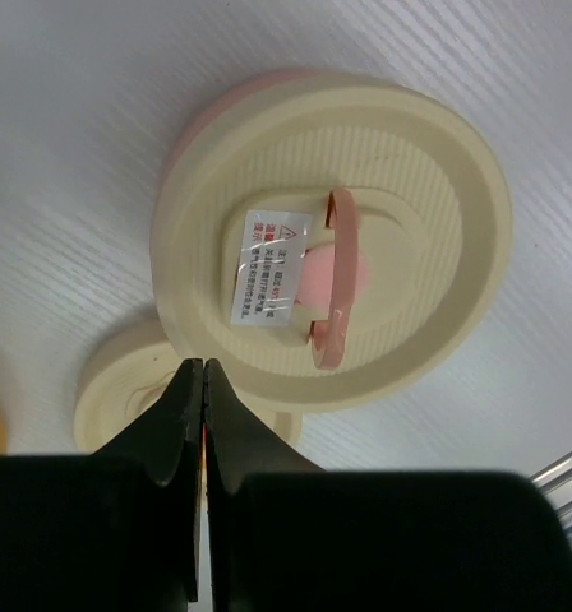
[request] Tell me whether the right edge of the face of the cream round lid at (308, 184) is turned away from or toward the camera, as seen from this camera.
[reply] away
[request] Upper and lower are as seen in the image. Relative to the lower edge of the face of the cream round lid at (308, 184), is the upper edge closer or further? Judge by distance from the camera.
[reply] closer
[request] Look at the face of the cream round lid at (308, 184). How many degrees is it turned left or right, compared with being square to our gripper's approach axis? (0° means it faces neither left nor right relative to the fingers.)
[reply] 5 degrees right
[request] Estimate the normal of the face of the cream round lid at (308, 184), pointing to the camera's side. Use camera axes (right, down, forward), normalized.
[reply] [0.22, 0.49, -0.85]
